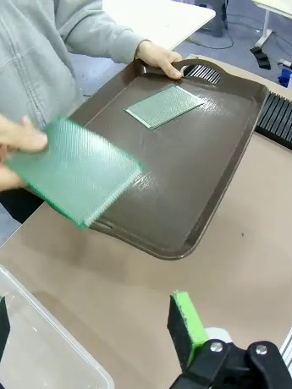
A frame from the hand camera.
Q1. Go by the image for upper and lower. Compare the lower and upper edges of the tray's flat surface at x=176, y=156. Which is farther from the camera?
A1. the upper edge

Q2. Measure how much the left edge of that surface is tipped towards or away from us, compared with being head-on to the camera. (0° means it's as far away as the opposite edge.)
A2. 7° away from us

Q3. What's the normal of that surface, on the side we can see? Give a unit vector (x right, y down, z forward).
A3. [-0.16, -0.60, -0.78]

